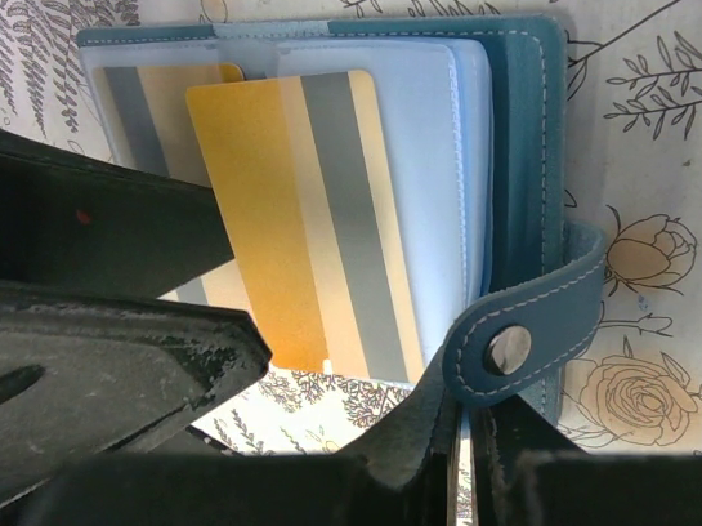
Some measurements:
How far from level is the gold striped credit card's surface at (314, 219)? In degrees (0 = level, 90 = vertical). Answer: 4°
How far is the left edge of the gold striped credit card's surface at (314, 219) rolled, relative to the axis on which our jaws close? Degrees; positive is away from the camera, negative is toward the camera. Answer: 25
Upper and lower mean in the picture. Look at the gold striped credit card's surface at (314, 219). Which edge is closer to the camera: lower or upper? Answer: Upper
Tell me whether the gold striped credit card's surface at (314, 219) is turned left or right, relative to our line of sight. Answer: Left
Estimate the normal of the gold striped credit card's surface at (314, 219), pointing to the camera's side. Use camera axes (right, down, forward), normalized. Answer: x=-0.58, y=0.41, z=-0.70
